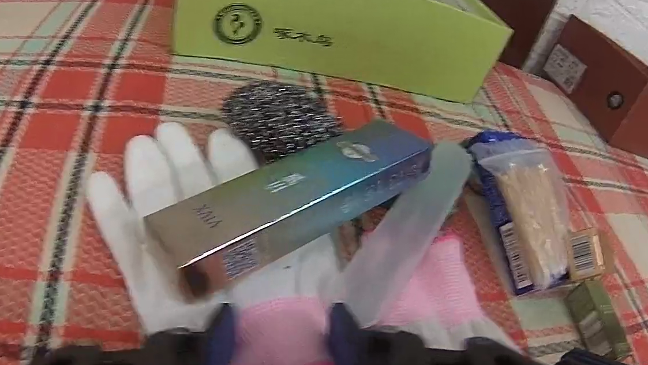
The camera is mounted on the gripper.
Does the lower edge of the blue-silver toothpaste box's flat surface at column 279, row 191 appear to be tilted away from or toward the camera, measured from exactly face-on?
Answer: Toward the camera
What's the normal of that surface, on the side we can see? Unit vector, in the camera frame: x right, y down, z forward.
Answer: x=0.07, y=-0.79, z=-0.61
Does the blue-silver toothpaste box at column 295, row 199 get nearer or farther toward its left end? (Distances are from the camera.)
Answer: Nearer
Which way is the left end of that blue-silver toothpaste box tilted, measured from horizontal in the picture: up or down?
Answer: Down
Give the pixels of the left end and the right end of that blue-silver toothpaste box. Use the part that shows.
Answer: column 163, row 266 and column 427, row 133
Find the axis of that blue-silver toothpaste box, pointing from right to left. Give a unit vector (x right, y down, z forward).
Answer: x=-0.75, y=0.37, z=-0.55
